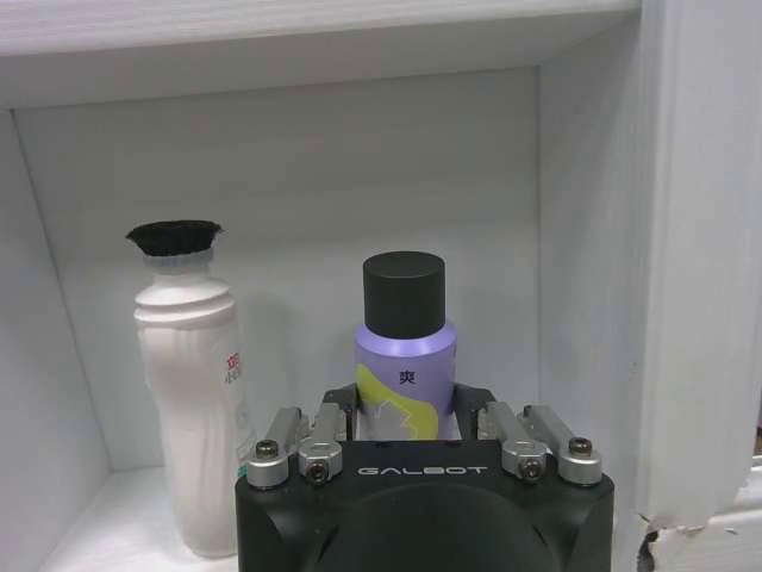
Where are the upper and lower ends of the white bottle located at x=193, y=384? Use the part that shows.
x=174, y=222 and x=215, y=559
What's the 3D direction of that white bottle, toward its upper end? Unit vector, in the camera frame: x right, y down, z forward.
[-0.02, -0.98, -0.21]
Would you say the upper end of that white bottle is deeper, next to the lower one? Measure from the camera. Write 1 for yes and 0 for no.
0
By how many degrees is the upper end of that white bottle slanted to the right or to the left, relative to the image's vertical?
7° left
